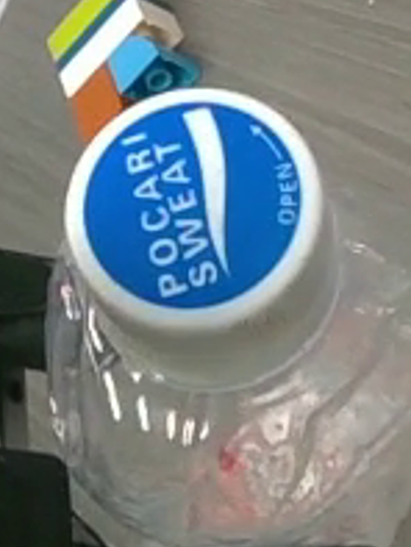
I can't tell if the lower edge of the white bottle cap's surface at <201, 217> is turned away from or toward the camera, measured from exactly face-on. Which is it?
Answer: Toward
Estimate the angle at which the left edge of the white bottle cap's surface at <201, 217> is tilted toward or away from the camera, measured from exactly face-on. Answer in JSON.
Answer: {"direction": "away", "degrees": 7}
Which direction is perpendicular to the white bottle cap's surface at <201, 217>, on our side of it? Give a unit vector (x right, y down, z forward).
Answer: (-0.12, -0.15, -0.98)
